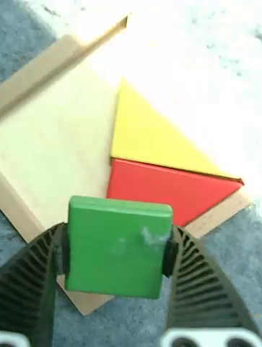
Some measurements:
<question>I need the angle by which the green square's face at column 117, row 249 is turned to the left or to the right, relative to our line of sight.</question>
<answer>To the right by 2°</answer>
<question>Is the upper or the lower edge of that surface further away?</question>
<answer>The lower edge</answer>
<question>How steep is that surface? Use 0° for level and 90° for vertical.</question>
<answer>4°</answer>
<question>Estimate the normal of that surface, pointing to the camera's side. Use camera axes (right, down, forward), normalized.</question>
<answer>x=0.08, y=0.18, z=-0.98</answer>
